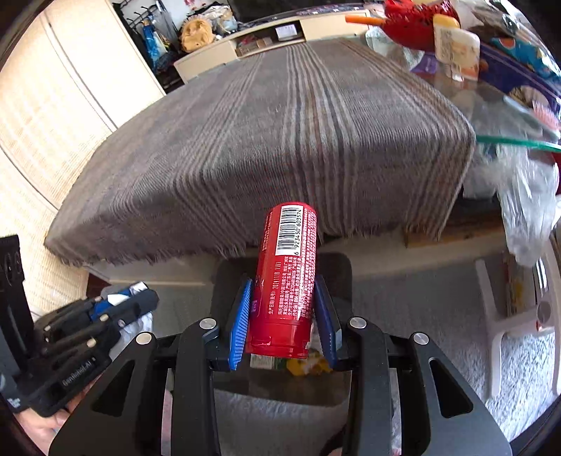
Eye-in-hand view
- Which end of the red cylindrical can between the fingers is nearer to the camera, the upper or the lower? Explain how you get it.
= Ends: upper <292, 201>; lower <273, 356>
Axis, lower to upper (right, down, forward): x=0.13, y=-0.87, z=0.47
Result: lower
